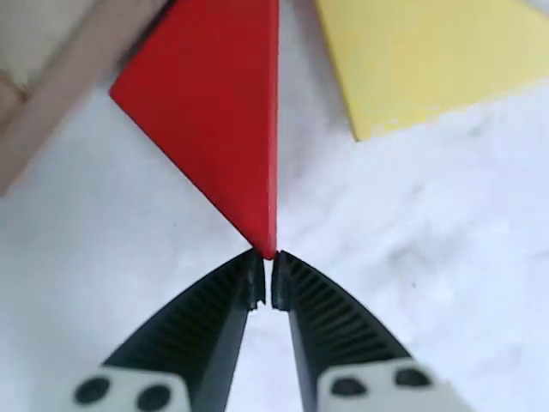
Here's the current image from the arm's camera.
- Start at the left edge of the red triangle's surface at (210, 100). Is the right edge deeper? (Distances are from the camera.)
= No.
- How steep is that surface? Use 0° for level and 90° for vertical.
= 17°.
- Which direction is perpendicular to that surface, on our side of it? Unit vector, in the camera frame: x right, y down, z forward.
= (-0.34, 0.32, -0.89)
